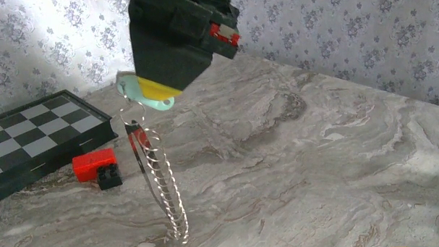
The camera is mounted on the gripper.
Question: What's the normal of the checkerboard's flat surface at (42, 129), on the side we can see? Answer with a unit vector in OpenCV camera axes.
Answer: [-0.06, -0.83, -0.56]

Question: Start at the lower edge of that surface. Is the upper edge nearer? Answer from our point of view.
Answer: No.

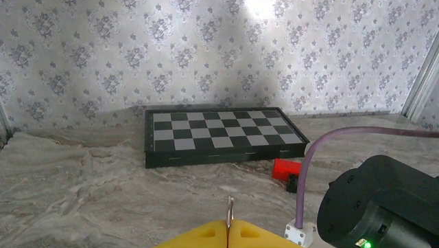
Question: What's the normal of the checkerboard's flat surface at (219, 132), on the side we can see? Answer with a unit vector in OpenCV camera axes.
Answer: [0.08, -0.87, -0.49]

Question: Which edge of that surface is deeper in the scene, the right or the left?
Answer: The right edge.

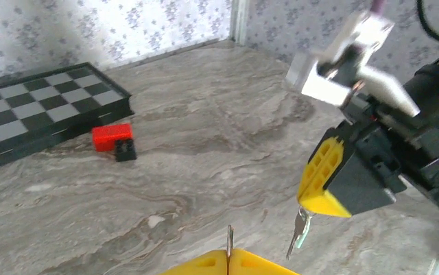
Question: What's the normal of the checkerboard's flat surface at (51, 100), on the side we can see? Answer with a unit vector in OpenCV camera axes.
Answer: [0.07, -0.78, -0.62]

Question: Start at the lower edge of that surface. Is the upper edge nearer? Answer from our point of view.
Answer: No.

